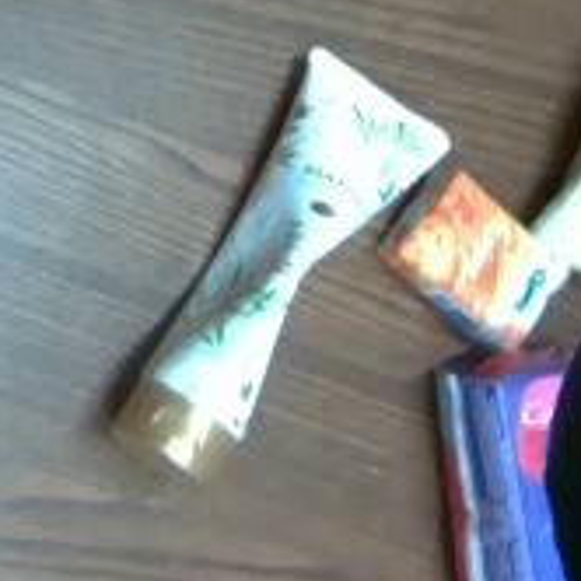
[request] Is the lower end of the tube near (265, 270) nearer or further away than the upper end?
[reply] Nearer.
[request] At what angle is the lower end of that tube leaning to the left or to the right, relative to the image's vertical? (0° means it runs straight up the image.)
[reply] 33° left.
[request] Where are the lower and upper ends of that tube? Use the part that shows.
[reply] (145, 459) and (383, 84)
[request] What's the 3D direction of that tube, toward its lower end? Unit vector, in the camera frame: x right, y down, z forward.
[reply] x=-0.49, y=0.78, z=-0.38
